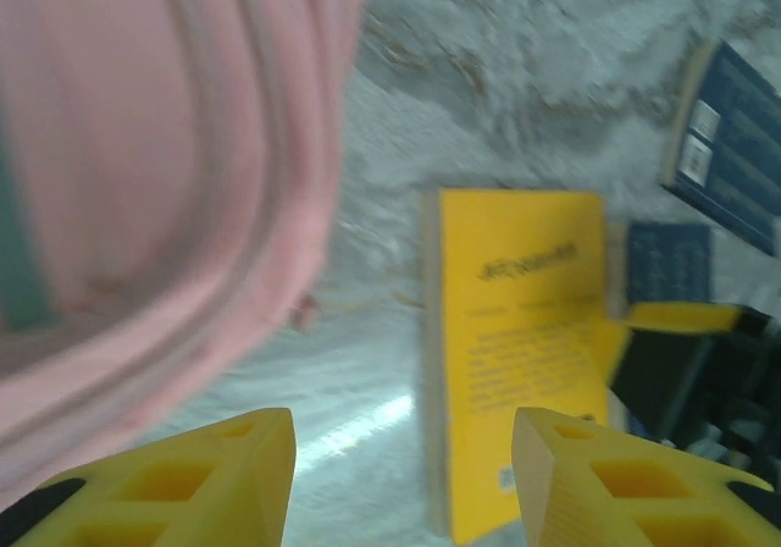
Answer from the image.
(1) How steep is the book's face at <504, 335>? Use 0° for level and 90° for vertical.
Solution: 2°
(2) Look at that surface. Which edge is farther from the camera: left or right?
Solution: Right
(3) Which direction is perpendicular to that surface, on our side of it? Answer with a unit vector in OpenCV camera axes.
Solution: (0.47, 0.05, -0.88)
